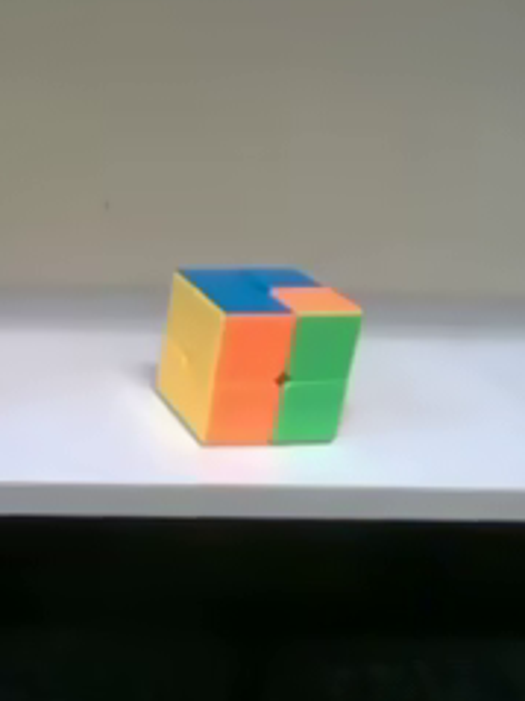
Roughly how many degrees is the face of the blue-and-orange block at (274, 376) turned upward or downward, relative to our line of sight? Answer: Down by 28°
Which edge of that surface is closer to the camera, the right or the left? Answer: Left
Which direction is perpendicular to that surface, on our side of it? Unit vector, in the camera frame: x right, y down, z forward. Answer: (0.38, 0.41, -0.83)
